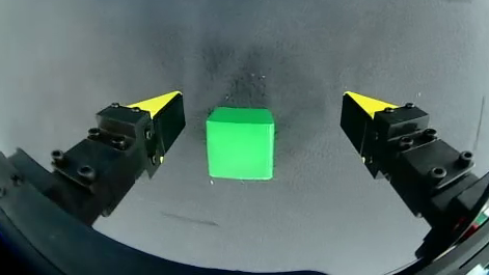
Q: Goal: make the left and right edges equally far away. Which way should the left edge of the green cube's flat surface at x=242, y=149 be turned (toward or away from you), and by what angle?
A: turn it toward me by 4°
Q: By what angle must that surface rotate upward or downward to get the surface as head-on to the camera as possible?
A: turn it up by 23°
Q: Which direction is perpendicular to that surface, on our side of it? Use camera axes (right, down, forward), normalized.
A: x=-0.05, y=0.34, z=-0.94
